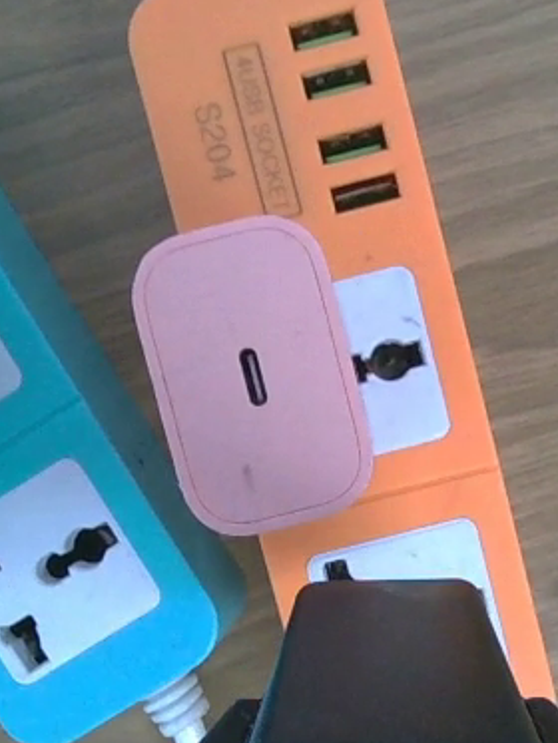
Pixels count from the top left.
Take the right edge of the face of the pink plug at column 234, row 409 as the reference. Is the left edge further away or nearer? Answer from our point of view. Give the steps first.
Normal (right, down, forward): x=-0.12, y=-0.05, z=-0.99
Result: Further away
